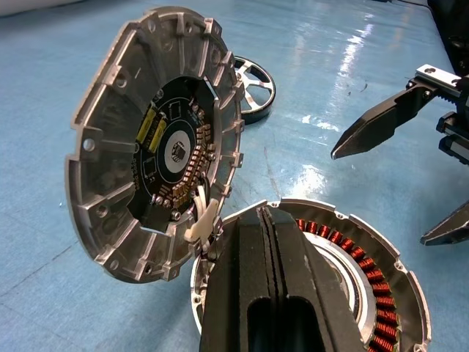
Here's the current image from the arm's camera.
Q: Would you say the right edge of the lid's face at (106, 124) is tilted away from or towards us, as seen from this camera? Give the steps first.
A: Normal (right, down, forward): x=0.92, y=0.24, z=-0.30
Result: away
